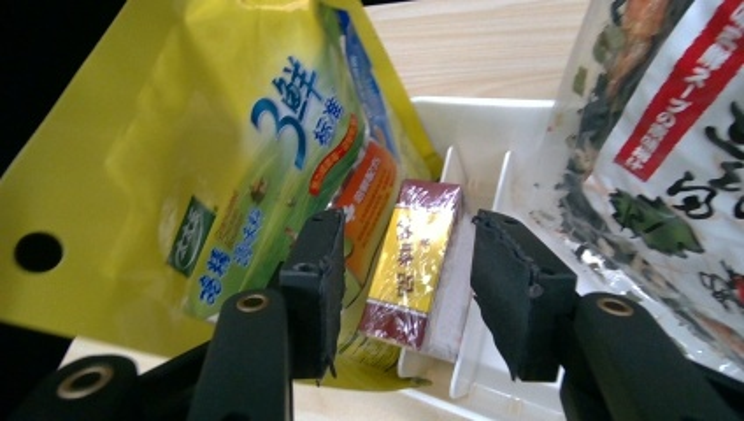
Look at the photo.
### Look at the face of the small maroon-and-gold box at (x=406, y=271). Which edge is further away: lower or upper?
the upper edge

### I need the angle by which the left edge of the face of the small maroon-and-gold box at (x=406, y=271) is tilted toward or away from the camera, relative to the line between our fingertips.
away from the camera by 18°

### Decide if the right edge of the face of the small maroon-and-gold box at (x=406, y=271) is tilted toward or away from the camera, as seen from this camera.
toward the camera

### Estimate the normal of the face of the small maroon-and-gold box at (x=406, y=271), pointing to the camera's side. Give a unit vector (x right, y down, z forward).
(-0.29, -0.36, -0.88)

